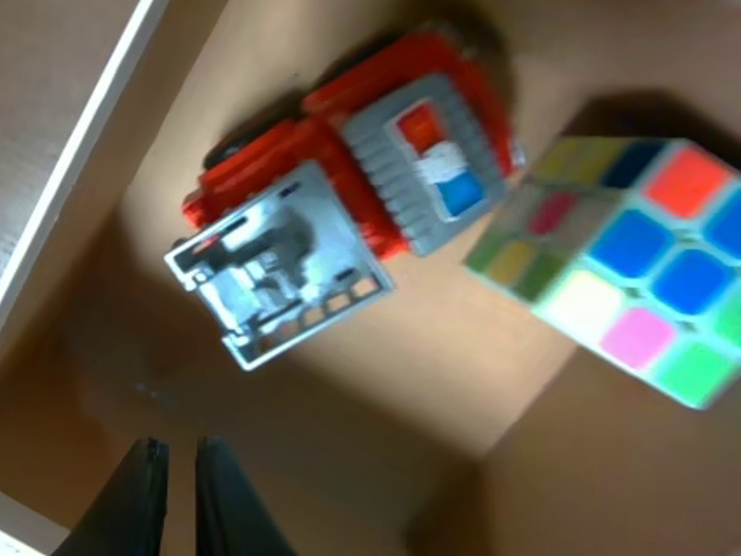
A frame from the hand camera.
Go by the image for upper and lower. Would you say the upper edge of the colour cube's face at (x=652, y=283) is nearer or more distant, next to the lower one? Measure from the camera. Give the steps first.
Normal (right, down, forward): (0.20, 0.26, -0.94)
Result: nearer

